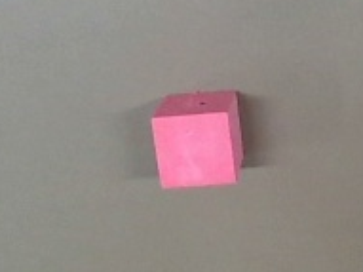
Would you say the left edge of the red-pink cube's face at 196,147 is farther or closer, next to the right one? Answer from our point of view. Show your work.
Normal (right, down, forward): [-0.20, 0.32, -0.92]
Result: Farther
